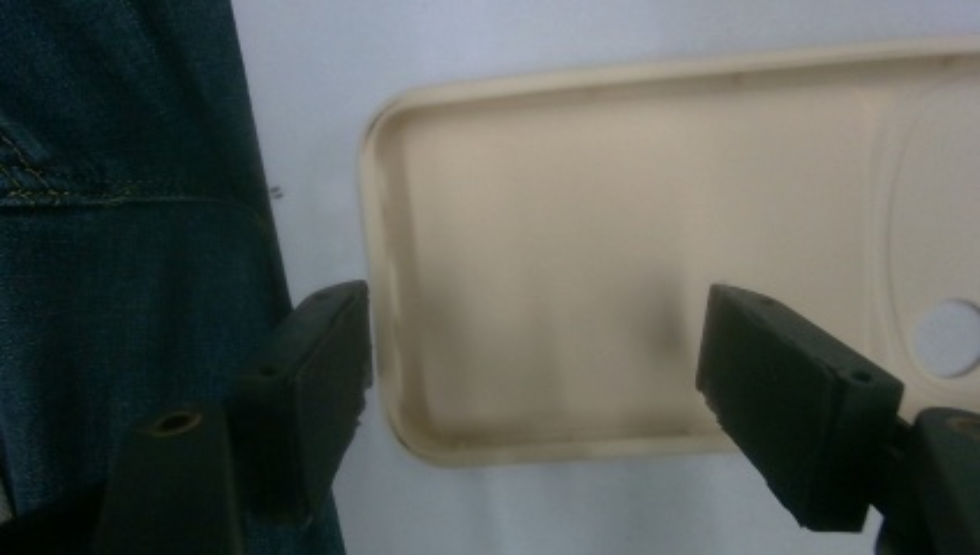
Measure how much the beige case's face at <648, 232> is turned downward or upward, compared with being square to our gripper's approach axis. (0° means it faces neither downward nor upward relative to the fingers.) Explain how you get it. Normal (right, down, forward): [-0.05, 0.10, -0.99]
Fingers: [-0.01, -0.31, 0.95]
Result: 12 deg up
